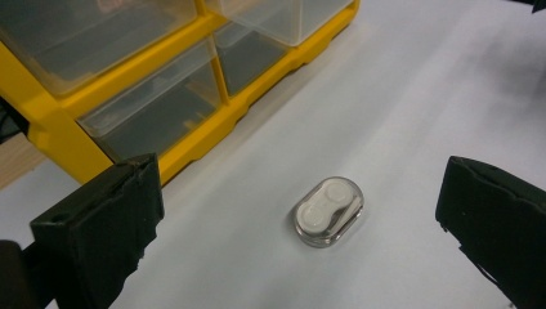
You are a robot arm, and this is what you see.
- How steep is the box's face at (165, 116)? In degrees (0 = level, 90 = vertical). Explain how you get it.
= Normal (right, down, forward): [0.77, 0.49, -0.41]
Up: [-0.05, -0.58, -0.81]
Result: 89°
